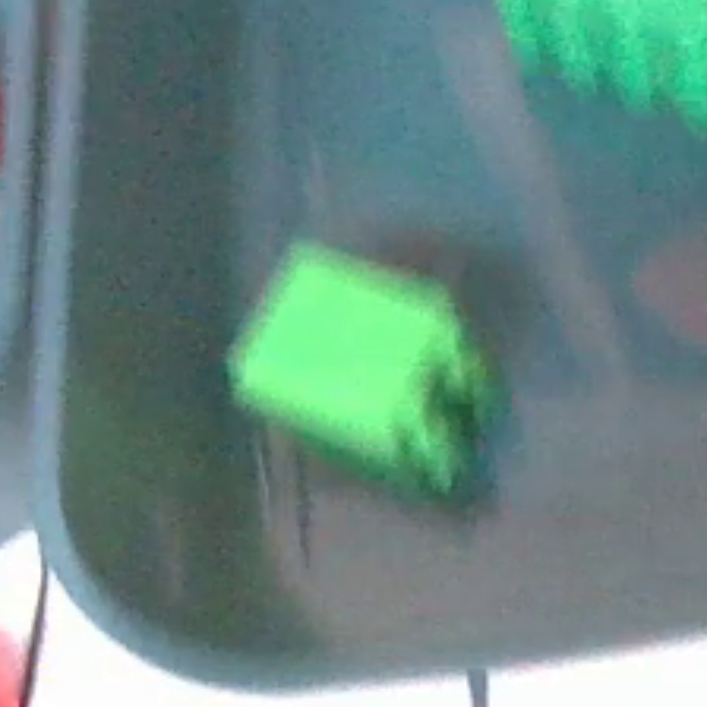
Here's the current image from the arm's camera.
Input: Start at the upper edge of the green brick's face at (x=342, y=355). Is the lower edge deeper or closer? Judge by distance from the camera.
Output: Closer
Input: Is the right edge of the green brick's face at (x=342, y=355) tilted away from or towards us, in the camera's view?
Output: Towards
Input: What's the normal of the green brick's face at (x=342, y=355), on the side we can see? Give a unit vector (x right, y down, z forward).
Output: x=-0.30, y=-0.40, z=-0.87
